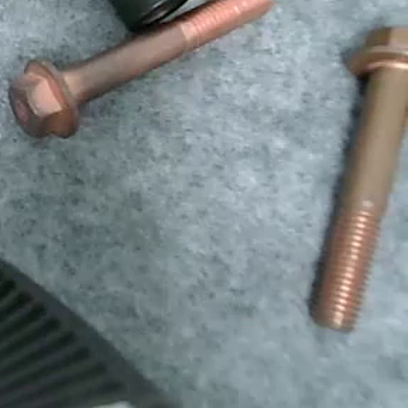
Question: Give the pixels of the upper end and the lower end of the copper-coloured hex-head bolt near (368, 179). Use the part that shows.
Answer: (401, 27) and (334, 328)

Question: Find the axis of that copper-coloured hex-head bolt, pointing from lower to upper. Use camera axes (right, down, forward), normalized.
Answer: [0.26, -0.95, 0.18]

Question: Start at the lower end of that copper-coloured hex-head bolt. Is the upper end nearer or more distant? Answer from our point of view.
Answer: more distant

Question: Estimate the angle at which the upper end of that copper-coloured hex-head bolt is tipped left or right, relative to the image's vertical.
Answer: right by 13 degrees

